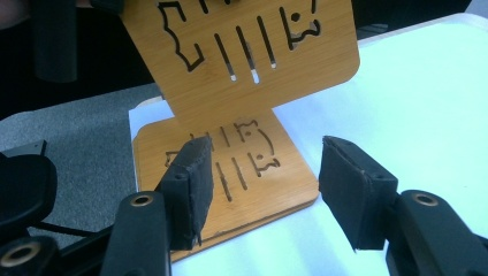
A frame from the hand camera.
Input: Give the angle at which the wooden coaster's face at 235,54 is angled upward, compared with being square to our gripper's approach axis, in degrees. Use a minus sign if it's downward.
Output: -10
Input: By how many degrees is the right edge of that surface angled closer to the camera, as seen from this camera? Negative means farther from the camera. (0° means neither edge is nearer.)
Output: 0
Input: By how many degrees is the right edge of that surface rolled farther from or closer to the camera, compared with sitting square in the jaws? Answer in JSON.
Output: {"direction": "farther", "degrees": 2}
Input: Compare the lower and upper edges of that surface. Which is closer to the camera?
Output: Upper.
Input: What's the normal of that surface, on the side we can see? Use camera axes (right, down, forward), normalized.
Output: x=0.03, y=0.47, z=-0.88
